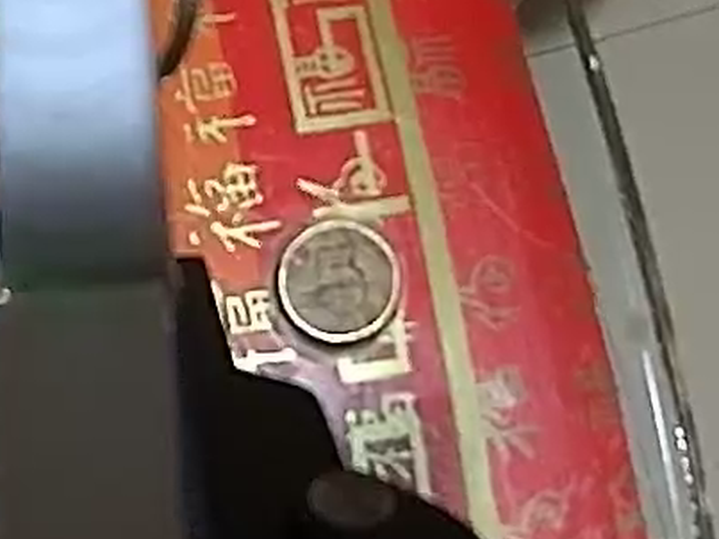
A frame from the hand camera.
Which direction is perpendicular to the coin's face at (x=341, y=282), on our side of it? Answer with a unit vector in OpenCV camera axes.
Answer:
x=0.15, y=-0.27, z=-0.95
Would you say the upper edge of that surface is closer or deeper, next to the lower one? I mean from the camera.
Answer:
deeper
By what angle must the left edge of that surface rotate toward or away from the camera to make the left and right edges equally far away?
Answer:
turn it 8 degrees away from the camera
